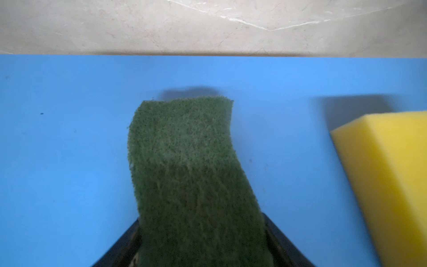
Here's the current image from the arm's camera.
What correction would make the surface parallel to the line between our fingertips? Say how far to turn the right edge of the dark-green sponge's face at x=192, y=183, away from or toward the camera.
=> Turn it 1° toward the camera
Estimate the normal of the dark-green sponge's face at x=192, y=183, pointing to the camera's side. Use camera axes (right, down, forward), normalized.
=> [0.08, -0.36, -0.93]
